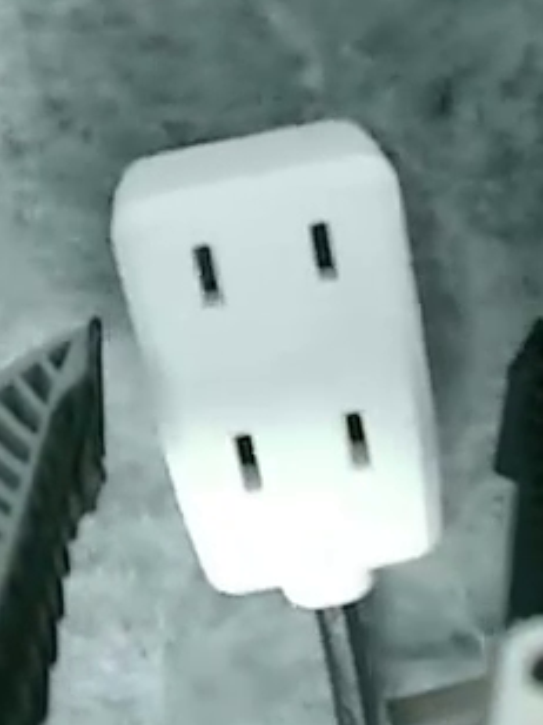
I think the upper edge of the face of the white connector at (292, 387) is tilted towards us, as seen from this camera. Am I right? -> yes
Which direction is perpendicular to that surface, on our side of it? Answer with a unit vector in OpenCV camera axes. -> [0.07, 0.45, -0.89]
